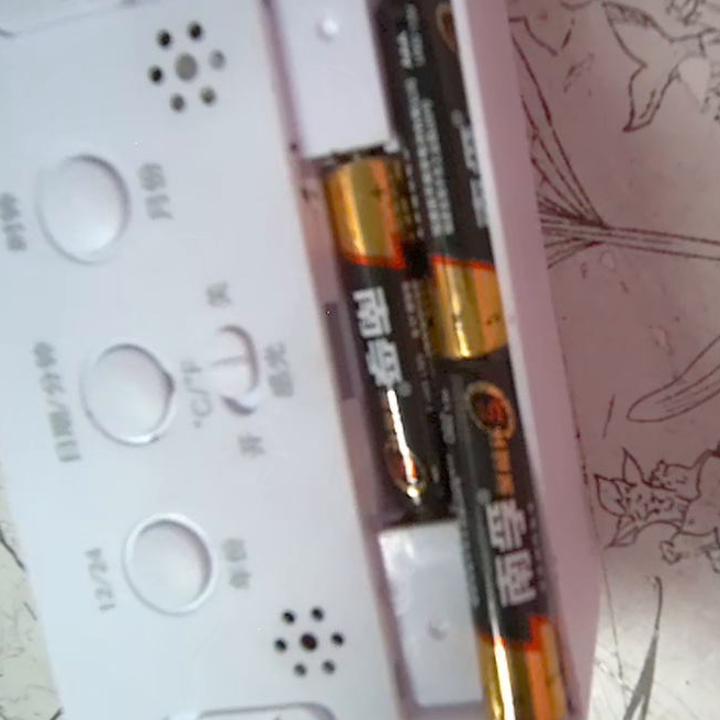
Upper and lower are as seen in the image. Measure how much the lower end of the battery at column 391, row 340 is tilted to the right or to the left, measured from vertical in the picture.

10° to the right.

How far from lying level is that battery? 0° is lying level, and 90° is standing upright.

0°.

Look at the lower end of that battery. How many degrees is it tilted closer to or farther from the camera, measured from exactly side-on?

6° farther from the camera.

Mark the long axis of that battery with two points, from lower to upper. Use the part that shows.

column 423, row 520 and column 358, row 156

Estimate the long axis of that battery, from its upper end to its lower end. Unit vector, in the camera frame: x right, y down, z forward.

x=0.19, y=0.98, z=0.11

